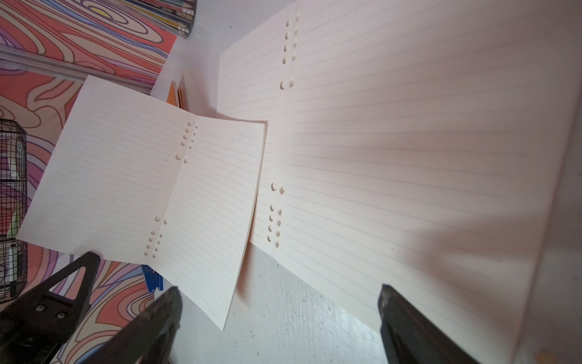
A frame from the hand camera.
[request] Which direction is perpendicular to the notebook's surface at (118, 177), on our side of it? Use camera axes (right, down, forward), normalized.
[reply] (0.50, 0.10, -0.86)
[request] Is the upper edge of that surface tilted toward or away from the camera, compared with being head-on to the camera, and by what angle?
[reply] toward by 5 degrees
